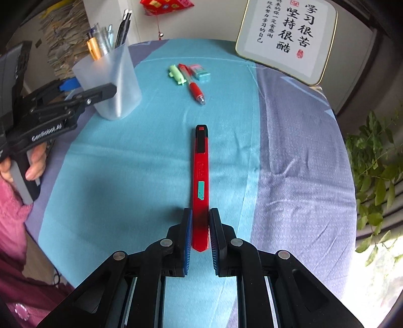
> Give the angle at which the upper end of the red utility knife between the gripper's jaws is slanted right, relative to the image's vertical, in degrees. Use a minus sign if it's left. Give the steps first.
Ends: upper (201, 124); lower (199, 251)
Result: 1
